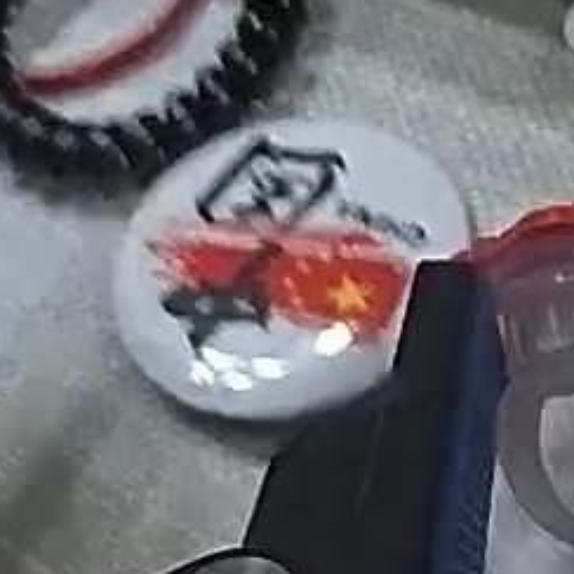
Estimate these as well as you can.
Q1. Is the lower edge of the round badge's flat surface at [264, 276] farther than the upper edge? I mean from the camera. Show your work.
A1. Normal (right, down, forward): x=-0.27, y=-0.53, z=-0.80
Result: No

